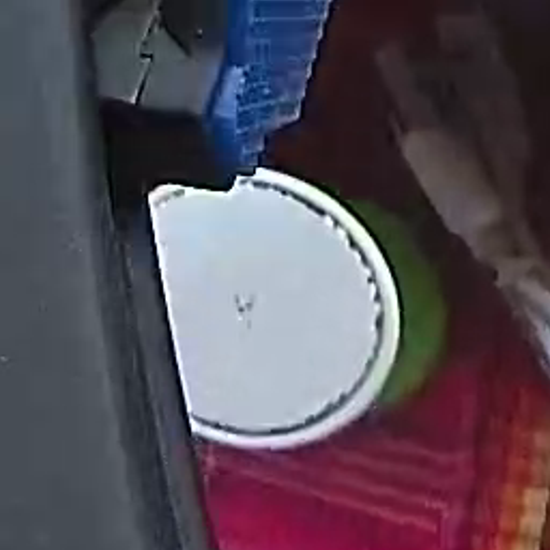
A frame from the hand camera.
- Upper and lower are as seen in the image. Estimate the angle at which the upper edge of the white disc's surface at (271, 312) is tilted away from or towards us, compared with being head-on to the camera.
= 2° towards us
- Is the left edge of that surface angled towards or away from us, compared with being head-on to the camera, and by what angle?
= 18° away from us
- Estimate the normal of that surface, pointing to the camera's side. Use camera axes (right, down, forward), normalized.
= [-0.31, 0.01, -0.95]
